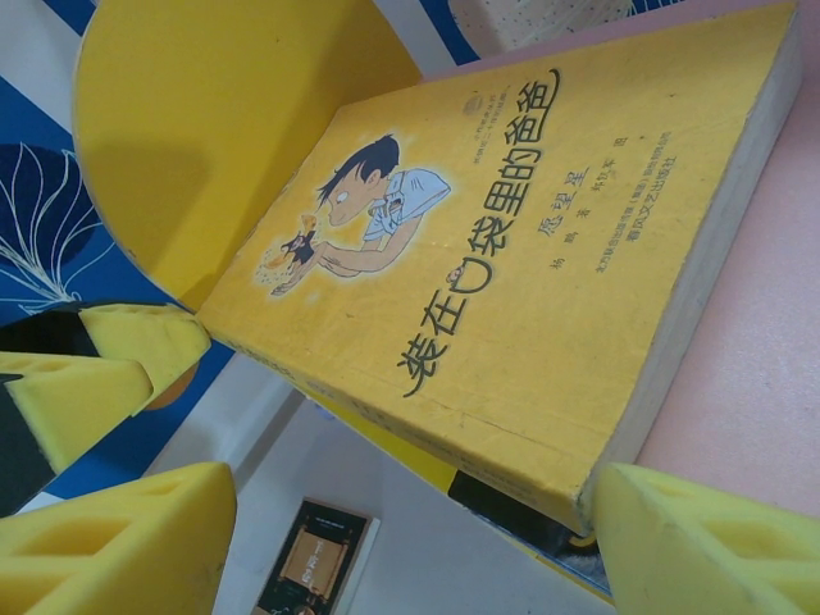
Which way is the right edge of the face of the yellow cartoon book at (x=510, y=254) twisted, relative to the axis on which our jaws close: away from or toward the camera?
Toward the camera
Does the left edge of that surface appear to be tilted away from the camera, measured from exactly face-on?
Yes
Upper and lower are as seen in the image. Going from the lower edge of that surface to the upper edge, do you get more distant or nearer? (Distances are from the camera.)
More distant
